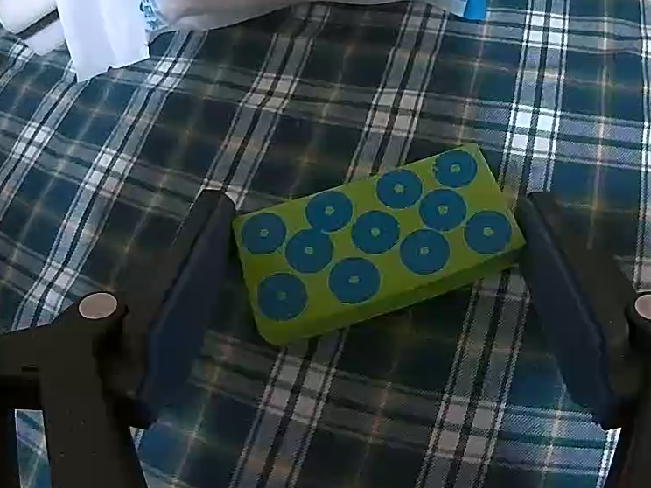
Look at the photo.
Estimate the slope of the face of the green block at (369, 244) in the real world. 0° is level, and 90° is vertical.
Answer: 1 degree
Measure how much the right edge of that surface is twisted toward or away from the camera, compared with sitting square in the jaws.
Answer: toward by 6 degrees
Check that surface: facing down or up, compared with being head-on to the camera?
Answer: up
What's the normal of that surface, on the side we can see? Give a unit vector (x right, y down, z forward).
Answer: x=-0.17, y=-0.34, z=-0.92
